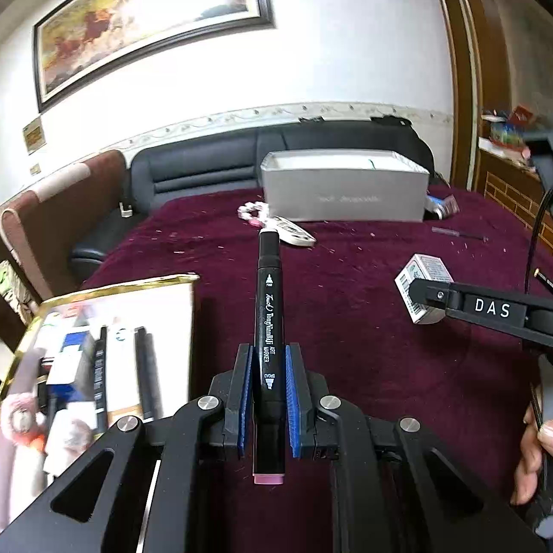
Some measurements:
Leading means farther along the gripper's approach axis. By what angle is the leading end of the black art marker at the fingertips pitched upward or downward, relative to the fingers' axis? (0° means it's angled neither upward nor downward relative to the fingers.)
upward by 40 degrees
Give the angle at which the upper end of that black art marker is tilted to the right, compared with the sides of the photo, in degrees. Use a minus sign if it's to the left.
1
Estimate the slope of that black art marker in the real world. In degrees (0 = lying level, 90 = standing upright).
16 degrees
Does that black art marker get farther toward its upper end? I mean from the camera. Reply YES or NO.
YES
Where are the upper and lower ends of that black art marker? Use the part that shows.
271,229 and 268,484
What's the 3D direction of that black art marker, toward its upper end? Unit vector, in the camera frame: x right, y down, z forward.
[-0.01, -0.80, 0.60]
